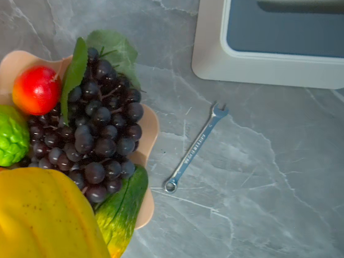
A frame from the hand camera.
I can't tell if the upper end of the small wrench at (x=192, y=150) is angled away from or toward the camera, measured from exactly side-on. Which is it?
Away from the camera.
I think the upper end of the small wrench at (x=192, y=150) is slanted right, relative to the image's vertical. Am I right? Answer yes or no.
Yes.
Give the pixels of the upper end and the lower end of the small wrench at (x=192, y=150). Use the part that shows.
(x=224, y=103) and (x=165, y=191)
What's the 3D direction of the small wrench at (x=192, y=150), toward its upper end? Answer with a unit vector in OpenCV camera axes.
[0.47, -0.82, 0.33]
